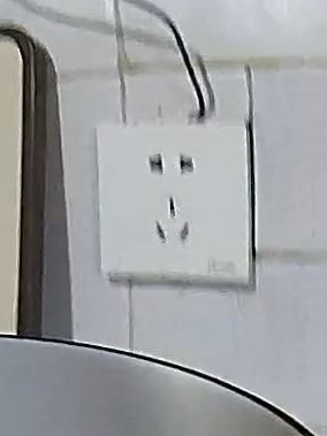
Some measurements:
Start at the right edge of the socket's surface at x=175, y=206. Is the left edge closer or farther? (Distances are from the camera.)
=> Farther.
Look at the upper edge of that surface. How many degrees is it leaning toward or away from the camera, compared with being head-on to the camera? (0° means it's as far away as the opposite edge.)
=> Away from the camera by 6°.
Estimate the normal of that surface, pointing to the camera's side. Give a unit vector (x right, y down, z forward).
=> [-0.32, -0.09, -0.94]
